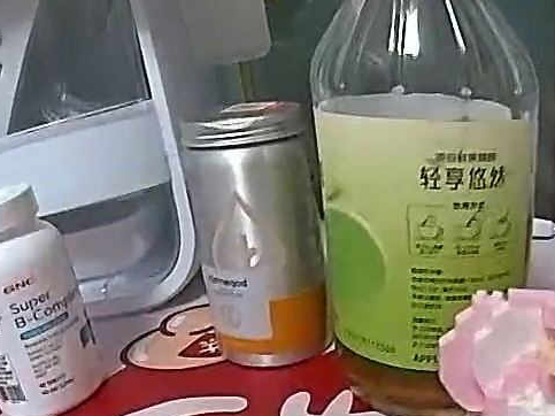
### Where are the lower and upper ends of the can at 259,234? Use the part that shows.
274,367 and 243,104

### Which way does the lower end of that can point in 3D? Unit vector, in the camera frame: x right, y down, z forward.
(0.09, 0.97, 0.25)

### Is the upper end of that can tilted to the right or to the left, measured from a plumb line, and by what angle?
right by 2 degrees

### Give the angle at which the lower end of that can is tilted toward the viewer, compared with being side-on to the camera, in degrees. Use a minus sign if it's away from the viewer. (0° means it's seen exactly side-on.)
-17

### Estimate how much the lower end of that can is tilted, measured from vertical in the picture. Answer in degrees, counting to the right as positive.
7

